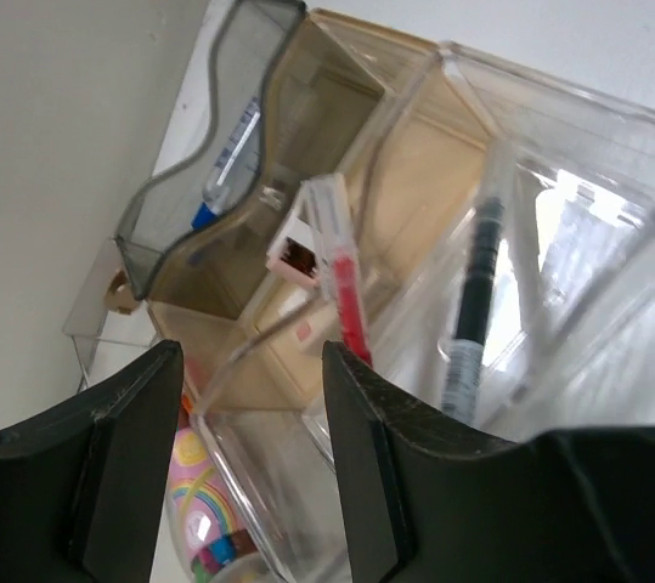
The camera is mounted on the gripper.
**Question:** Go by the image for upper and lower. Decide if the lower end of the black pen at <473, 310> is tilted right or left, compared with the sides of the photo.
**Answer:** left

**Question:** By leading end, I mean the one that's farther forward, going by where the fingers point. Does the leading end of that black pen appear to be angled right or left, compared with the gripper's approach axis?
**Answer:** right

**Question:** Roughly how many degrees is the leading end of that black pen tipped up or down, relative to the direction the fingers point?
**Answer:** up by 14°

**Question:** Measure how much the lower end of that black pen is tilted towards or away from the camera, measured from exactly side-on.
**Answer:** towards by 30°

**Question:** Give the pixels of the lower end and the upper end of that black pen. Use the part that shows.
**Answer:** <454, 421> and <492, 197>

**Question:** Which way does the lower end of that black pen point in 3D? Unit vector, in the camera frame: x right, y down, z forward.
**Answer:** x=-0.27, y=0.85, z=-0.44

